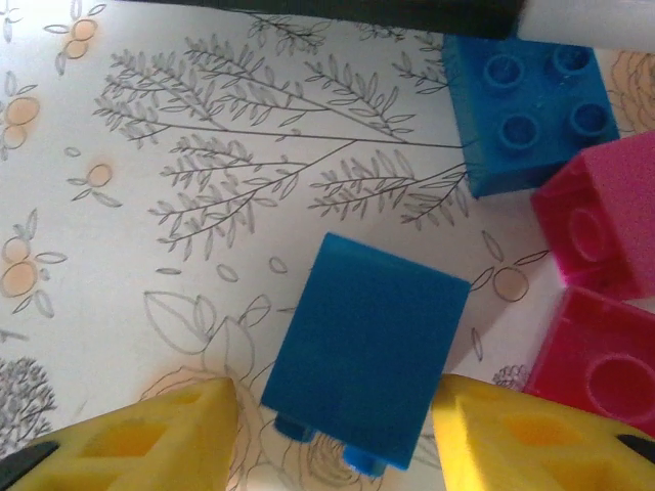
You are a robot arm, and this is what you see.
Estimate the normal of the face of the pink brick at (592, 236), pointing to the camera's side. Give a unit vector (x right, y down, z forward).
[-0.95, 0.32, 0.02]
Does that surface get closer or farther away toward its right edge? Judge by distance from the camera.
Closer.
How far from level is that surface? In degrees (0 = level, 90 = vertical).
87°.
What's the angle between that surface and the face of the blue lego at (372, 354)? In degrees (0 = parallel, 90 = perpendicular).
88°.
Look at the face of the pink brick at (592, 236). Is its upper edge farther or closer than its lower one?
Closer.
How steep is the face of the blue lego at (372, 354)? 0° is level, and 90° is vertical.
1°.
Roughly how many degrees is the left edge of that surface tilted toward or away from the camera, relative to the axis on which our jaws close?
Away by 7°.
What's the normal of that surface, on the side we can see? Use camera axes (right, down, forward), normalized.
[-0.13, -0.20, -0.97]
